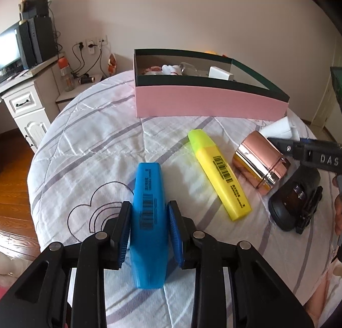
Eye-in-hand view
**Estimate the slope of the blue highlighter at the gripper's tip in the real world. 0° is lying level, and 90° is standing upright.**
1°

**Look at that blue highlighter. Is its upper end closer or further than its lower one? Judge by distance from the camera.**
Further

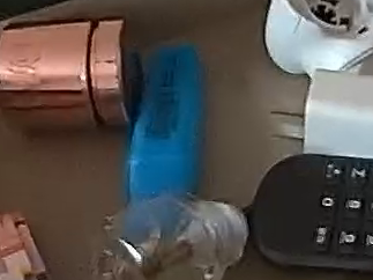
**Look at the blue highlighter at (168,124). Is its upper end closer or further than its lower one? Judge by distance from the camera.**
Further

